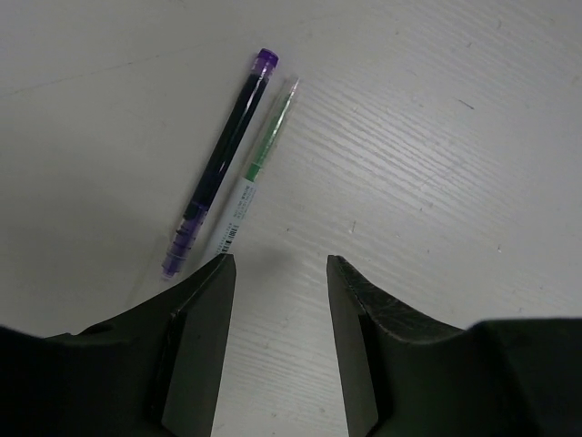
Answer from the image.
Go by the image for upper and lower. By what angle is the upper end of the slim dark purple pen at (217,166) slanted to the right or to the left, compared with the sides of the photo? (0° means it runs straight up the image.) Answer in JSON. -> {"direction": "right", "degrees": 25}
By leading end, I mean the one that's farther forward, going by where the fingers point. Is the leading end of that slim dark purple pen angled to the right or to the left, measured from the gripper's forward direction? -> right
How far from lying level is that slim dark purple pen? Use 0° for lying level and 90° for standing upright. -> 1 degree
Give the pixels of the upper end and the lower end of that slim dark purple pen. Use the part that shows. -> (271,52) and (165,277)
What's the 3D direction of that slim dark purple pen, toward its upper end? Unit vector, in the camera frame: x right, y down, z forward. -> x=0.43, y=-0.90, z=-0.02
